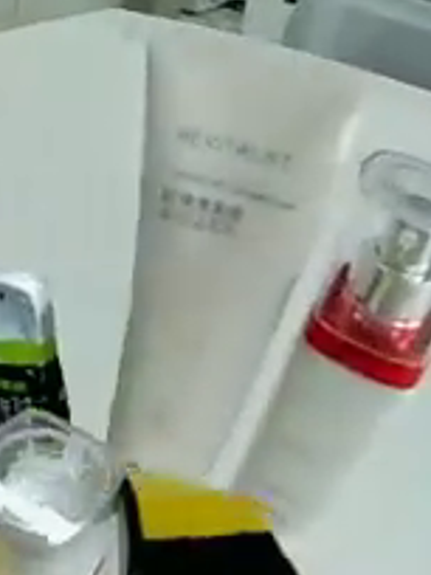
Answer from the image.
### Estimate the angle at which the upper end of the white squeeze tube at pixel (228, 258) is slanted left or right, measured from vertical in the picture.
13° right

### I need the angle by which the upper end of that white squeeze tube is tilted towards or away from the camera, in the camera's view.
32° towards the camera

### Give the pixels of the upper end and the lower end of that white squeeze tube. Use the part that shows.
(271, 39) and (168, 473)

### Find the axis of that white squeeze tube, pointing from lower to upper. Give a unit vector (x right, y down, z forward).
[0.20, -0.84, -0.50]

